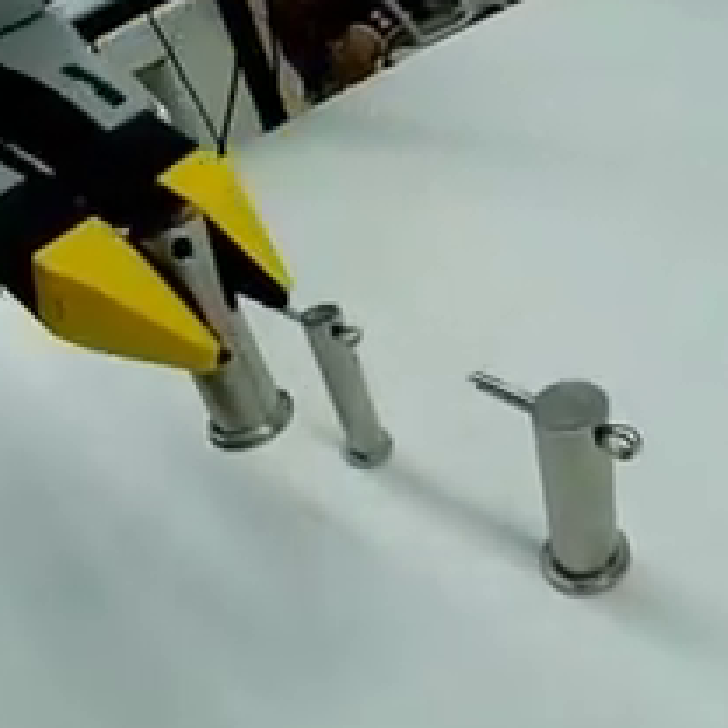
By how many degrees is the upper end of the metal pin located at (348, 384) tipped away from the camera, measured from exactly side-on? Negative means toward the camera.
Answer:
-39
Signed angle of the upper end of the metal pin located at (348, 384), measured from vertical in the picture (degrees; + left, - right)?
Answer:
19
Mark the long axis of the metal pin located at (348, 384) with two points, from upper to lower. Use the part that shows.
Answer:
(321, 304) and (375, 465)
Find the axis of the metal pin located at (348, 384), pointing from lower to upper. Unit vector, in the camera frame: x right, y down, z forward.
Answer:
x=-0.24, y=-0.76, z=-0.60
